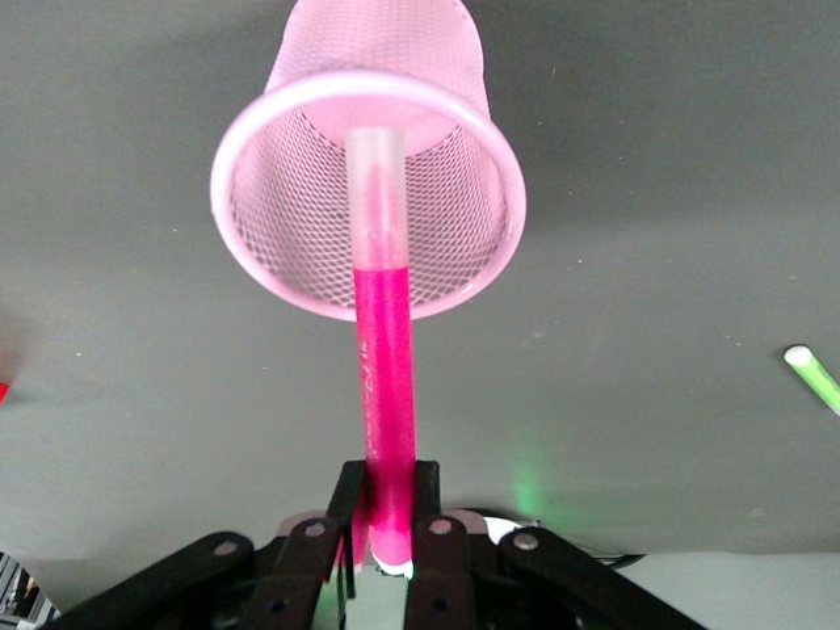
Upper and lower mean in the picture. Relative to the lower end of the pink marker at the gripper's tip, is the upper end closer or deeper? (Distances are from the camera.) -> closer
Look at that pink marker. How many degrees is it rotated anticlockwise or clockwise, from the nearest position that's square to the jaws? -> 0°
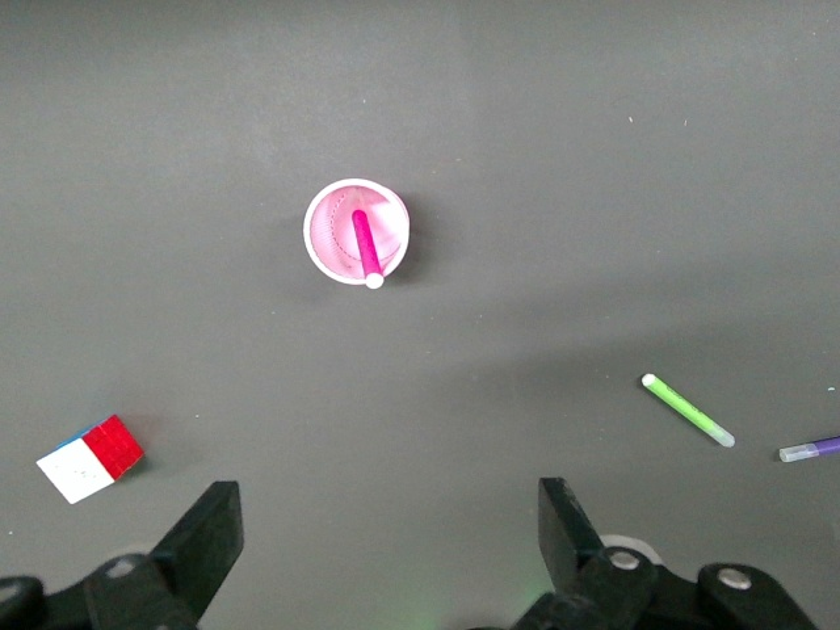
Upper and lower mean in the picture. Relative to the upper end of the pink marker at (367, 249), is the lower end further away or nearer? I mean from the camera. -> nearer
